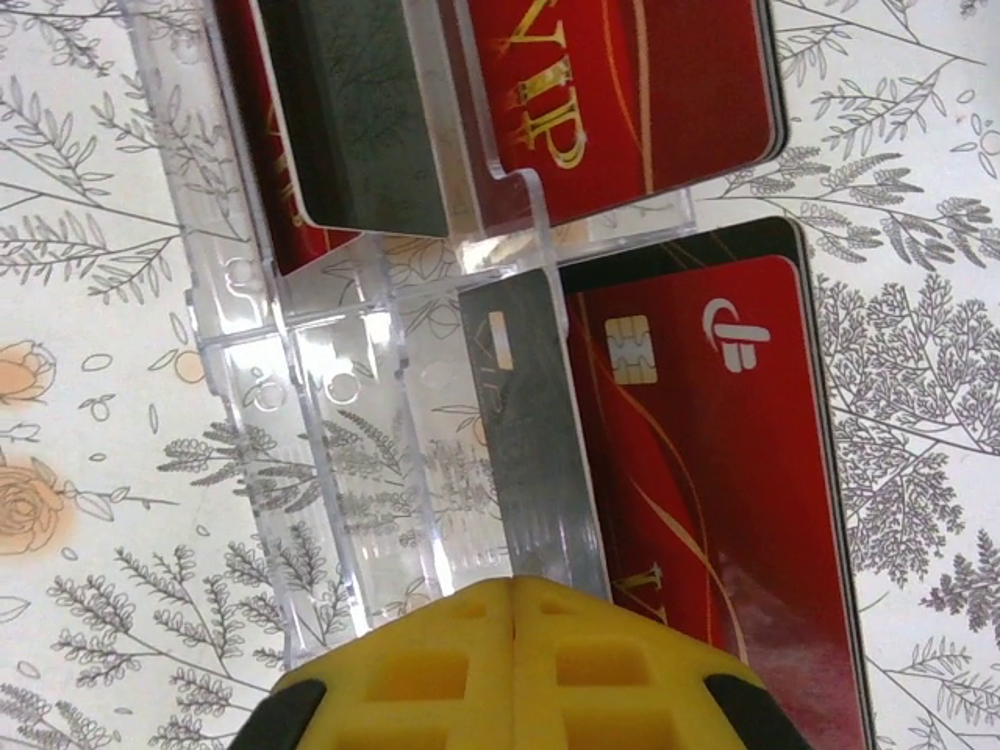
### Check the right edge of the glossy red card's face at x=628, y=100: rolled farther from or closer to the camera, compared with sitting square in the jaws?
closer

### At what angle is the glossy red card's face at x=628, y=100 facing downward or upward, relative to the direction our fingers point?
8° up

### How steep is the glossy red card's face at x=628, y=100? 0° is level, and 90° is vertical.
52°

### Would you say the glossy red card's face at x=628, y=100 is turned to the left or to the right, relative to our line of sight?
left

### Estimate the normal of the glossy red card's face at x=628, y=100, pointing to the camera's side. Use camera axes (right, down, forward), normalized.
(-0.69, 0.23, -0.68)

